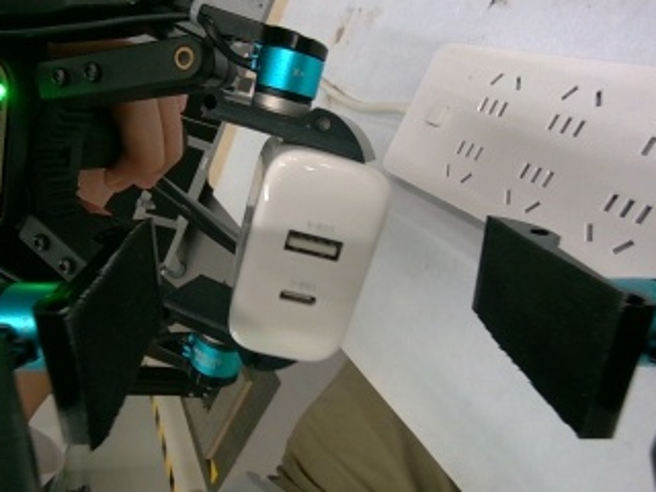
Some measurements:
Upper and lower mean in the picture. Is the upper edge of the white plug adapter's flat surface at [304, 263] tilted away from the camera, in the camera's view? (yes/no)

no

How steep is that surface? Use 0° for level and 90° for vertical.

62 degrees

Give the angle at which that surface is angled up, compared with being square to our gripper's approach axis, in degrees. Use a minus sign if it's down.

-1

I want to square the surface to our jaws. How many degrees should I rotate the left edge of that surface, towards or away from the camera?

turn it 3 degrees towards the camera

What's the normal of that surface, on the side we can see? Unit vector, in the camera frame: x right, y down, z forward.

x=0.07, y=0.32, z=-0.95

